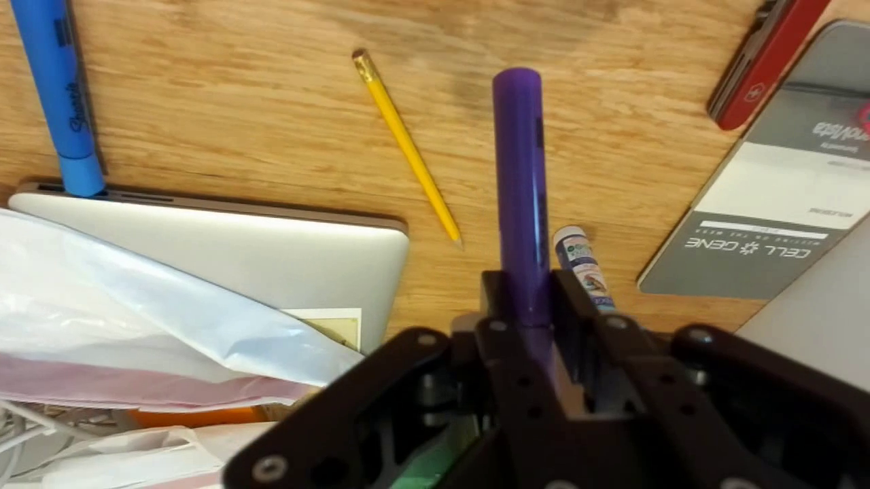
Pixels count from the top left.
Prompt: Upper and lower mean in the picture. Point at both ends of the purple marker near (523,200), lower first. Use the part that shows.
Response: (528,327) and (517,67)

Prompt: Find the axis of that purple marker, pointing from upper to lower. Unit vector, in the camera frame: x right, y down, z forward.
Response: (0.03, 1.00, -0.07)

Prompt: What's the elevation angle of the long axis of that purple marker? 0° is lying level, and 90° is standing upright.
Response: 50°

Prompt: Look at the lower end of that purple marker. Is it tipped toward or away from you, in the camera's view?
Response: toward

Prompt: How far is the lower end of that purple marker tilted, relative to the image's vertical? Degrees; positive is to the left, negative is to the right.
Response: -2

